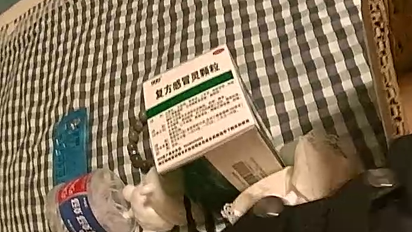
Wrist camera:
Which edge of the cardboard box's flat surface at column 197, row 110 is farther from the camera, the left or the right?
the left edge
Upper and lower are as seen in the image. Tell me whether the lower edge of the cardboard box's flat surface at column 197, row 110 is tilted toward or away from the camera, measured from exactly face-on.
toward the camera
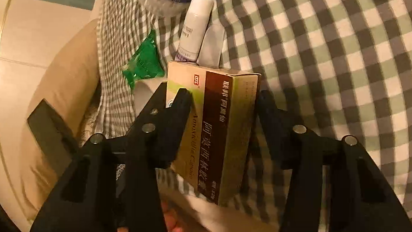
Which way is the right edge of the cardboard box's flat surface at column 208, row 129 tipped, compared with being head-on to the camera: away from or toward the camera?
toward the camera
